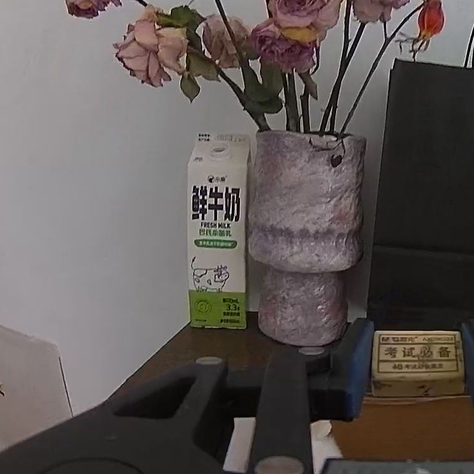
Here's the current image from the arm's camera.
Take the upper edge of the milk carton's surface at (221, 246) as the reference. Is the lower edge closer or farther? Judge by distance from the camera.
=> Farther.
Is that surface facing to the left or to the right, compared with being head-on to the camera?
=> Left.
